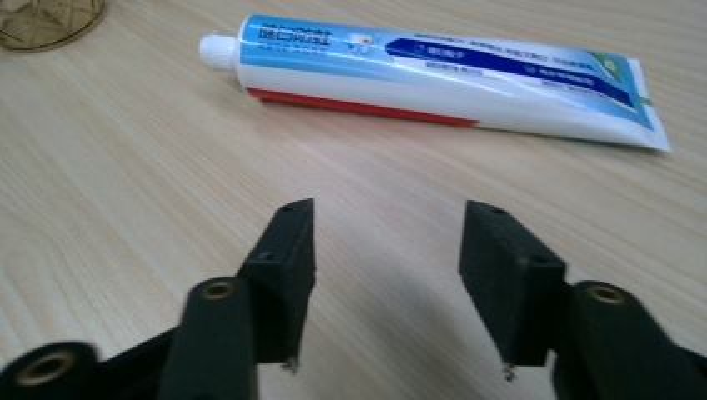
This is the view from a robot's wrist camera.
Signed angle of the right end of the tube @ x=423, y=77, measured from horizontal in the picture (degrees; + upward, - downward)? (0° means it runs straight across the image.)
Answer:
-7
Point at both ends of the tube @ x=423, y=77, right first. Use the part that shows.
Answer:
x=687, y=110 and x=200, y=50
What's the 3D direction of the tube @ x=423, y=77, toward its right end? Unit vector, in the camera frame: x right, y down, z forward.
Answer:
[0.99, 0.15, -0.08]
